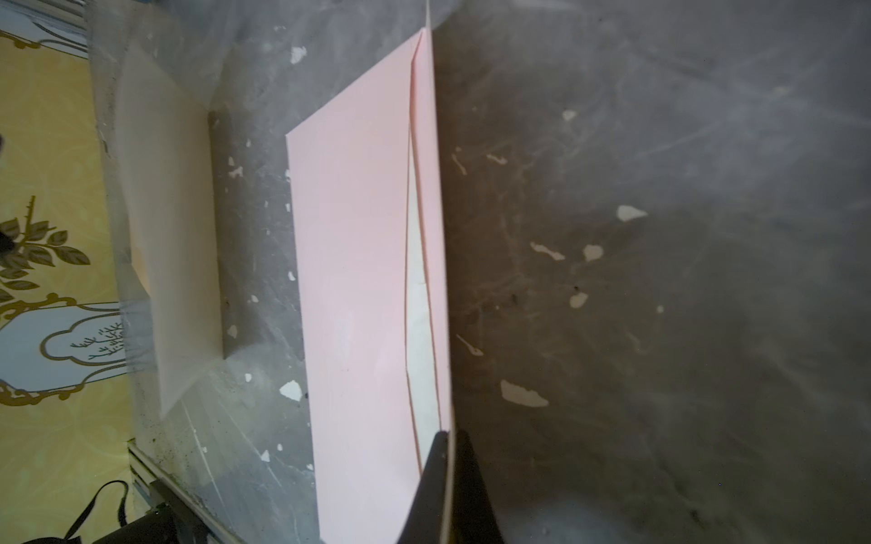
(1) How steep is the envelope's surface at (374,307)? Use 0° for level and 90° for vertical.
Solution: 2 degrees
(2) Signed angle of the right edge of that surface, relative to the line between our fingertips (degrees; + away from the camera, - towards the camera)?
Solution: -36
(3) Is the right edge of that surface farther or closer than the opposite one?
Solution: closer
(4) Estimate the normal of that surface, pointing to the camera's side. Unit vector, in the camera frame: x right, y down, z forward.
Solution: x=-0.62, y=0.06, z=-0.78
